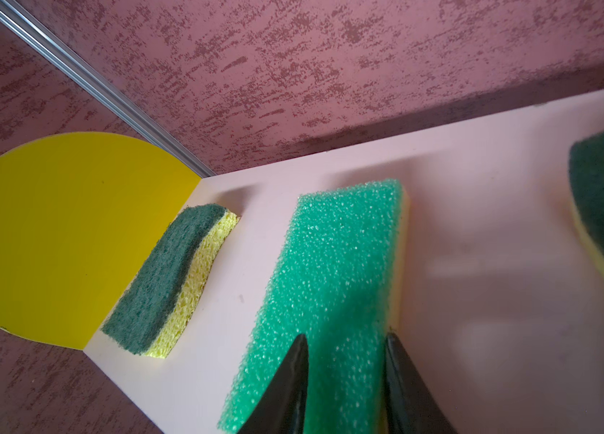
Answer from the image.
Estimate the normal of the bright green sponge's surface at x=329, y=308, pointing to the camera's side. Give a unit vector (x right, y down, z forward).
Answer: [-0.53, -0.57, -0.63]
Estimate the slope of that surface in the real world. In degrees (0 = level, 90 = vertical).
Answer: 3 deg.
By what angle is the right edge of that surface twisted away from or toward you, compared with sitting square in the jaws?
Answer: 25 deg toward me.
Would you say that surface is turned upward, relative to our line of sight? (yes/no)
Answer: Yes.
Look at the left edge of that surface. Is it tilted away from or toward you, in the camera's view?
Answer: Away from me.
